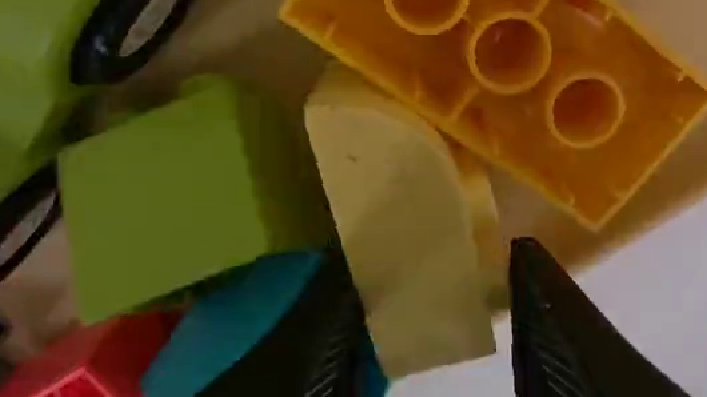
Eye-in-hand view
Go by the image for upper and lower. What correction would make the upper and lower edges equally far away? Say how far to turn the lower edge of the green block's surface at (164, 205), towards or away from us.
turn it towards us by 2°
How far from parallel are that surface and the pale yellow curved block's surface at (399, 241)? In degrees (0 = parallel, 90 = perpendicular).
23°
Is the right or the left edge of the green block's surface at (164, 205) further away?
left
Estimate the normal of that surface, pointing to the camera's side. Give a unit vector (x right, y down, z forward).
(-0.24, 0.03, -0.97)
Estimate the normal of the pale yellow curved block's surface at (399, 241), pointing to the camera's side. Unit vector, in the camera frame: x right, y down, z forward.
(-0.13, 0.41, -0.90)
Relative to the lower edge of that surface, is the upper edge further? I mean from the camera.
no
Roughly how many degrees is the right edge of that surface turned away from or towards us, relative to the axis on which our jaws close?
away by 1°
